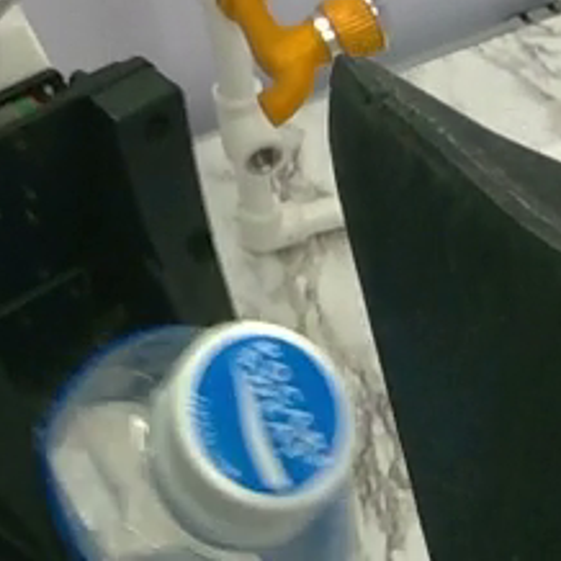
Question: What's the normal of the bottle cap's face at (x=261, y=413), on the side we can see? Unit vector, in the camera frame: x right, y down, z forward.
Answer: (0.23, -0.28, -0.93)

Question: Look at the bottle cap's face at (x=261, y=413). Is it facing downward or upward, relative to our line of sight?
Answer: Up

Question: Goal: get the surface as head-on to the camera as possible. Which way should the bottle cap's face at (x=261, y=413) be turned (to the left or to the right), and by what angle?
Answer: Turn it 12 deg left

